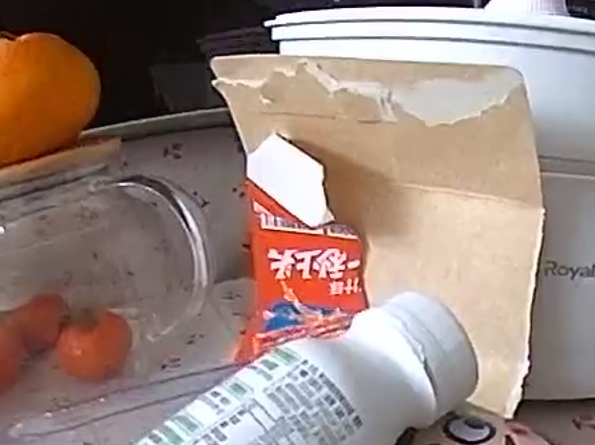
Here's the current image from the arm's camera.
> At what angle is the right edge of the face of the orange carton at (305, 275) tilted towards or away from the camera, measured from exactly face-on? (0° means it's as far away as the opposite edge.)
towards by 35 degrees
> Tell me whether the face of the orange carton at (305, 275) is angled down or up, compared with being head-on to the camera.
down
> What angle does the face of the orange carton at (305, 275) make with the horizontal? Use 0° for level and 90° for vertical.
82 degrees
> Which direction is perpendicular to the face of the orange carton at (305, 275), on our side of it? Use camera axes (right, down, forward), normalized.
(-0.53, 0.34, -0.77)
